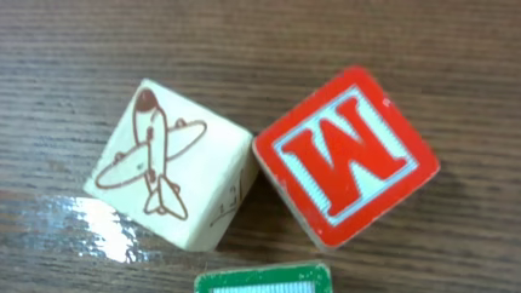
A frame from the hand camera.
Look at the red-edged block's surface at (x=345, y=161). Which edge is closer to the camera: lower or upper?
lower
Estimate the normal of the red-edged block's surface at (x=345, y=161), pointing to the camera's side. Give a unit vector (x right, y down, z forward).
x=-0.12, y=-0.26, z=-0.96
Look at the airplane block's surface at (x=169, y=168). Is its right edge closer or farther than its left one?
closer
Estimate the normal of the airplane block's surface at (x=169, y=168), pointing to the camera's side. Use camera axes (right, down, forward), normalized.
x=-0.12, y=-0.26, z=-0.96
